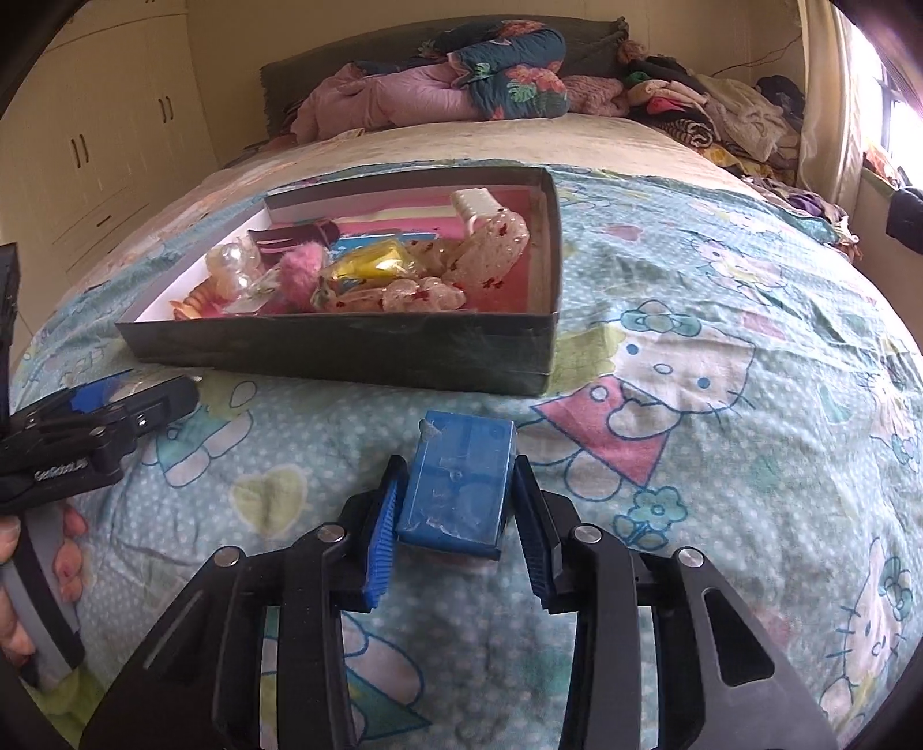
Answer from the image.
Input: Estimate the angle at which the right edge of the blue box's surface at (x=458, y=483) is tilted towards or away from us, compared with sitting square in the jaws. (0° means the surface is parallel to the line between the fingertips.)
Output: towards by 5°
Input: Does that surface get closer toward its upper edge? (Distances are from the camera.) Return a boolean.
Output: false
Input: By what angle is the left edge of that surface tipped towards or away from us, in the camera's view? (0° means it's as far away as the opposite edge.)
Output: away by 5°
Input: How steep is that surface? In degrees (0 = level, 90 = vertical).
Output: 7°
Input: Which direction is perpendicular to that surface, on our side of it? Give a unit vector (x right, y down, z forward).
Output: [-0.07, -0.59, -0.80]
